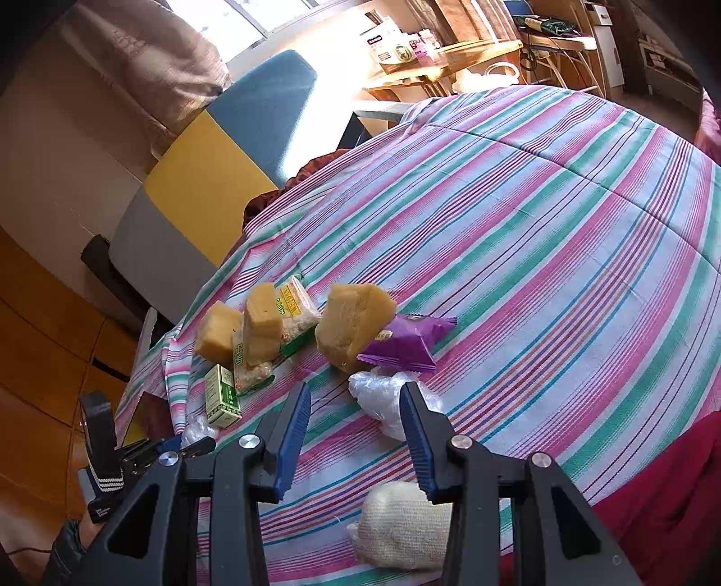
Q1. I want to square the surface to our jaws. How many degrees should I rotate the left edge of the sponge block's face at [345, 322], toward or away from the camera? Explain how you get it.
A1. Normal (right, down, forward): [-0.64, -0.39, -0.66]
Line between the fingertips: [1.00, 0.00, 0.02]
Result: turn it 41 degrees toward the camera

